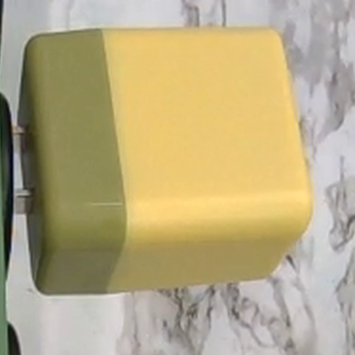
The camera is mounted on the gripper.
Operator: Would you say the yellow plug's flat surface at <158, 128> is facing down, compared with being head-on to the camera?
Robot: no
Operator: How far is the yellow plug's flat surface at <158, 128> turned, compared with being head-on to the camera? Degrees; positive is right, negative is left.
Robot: 18
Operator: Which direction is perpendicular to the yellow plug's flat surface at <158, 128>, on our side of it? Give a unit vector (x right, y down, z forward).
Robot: [0.28, -0.49, -0.82]
